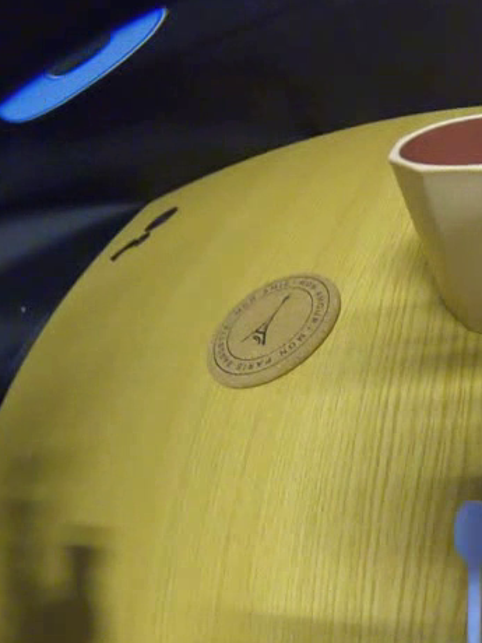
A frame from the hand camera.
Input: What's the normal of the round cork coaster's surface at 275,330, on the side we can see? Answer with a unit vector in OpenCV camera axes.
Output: (-0.58, -0.62, -0.53)
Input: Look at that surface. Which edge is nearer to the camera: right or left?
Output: the right edge
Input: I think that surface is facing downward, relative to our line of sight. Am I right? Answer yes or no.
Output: no
